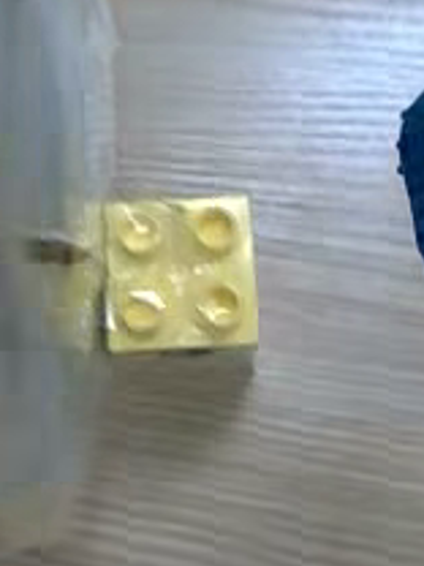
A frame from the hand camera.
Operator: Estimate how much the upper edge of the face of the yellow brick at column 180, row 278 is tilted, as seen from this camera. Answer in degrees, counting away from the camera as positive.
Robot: 5
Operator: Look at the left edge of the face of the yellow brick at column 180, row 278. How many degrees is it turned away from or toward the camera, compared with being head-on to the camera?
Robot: Toward by 1 degree.
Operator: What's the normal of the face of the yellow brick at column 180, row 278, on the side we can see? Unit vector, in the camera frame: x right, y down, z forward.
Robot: [0.05, -0.09, -0.99]
